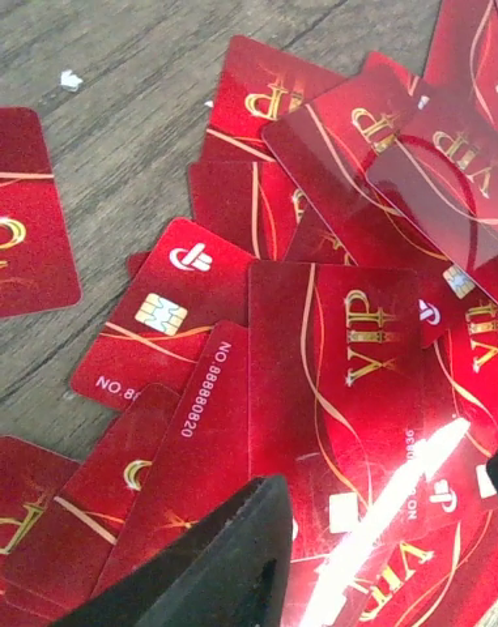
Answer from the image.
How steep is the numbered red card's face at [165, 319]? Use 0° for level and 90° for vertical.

2 degrees.

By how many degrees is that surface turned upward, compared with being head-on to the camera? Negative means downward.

6

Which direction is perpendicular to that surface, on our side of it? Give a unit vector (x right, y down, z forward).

(0.09, -0.12, -0.99)

